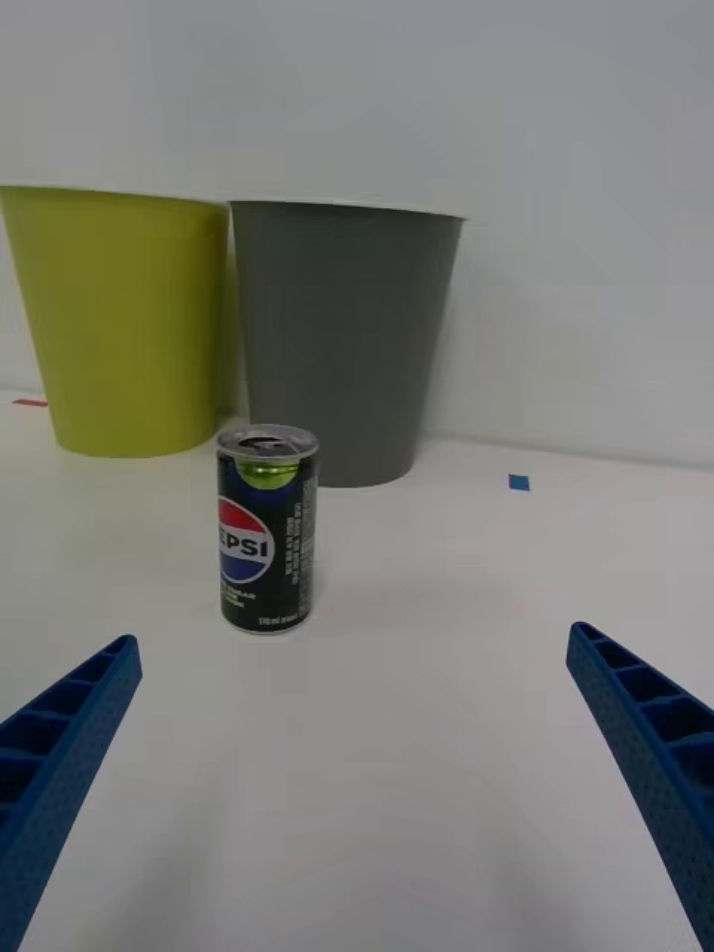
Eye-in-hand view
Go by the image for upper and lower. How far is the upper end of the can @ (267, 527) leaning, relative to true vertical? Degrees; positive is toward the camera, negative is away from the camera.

-1

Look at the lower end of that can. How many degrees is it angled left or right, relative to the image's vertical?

Right by 1°

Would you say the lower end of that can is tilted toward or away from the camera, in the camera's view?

Away from the camera

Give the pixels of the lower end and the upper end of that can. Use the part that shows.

(269, 633) and (265, 424)

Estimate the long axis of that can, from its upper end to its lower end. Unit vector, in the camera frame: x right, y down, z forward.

x=-0.04, y=0.93, z=0.36

